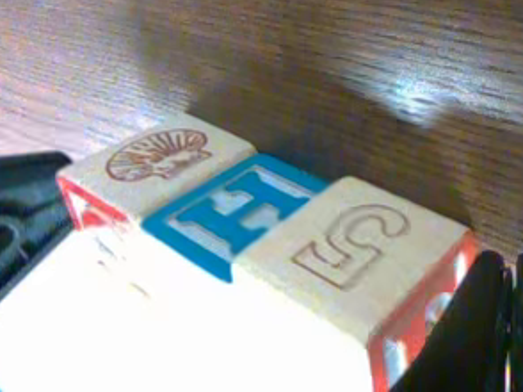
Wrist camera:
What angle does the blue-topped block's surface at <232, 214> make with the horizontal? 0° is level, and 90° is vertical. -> 89 degrees
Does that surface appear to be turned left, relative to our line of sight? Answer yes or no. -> yes
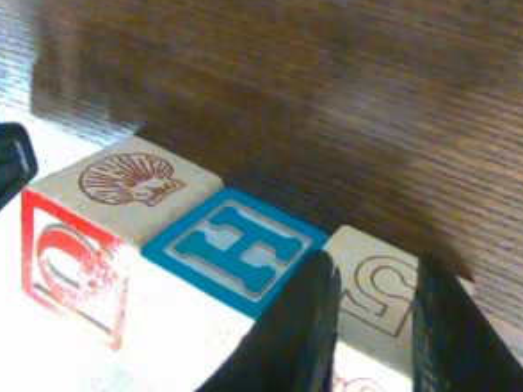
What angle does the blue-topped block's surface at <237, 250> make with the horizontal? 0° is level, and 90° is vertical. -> 87 degrees
